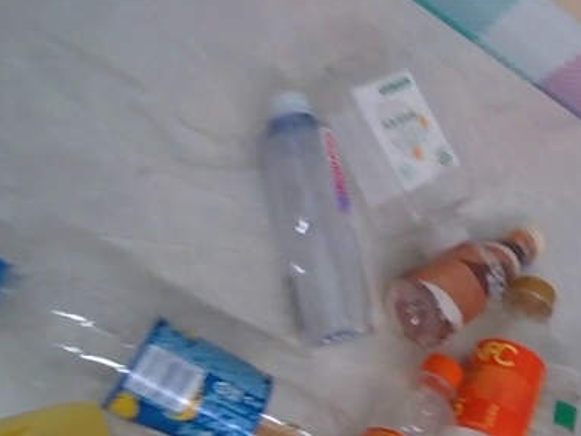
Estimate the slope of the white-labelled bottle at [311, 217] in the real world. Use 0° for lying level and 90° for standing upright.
5 degrees

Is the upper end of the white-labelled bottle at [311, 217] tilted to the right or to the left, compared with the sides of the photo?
Left

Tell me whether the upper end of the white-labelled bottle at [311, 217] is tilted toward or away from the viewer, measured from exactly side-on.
Away

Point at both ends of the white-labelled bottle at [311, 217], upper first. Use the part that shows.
[288, 91] and [335, 342]

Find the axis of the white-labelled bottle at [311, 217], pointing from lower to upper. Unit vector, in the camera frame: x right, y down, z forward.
(-0.18, -0.97, 0.15)

